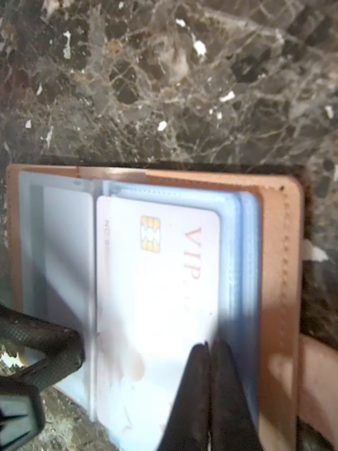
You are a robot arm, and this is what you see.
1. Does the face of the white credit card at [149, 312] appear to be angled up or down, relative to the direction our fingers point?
Up.
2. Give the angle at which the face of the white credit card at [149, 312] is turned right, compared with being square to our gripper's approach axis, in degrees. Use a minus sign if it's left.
-35
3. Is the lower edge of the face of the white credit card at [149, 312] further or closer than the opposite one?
Further.
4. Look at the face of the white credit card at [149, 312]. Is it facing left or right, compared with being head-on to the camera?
Left.
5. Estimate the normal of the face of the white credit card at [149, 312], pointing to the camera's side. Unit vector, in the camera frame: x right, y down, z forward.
[-0.63, 0.16, -0.76]
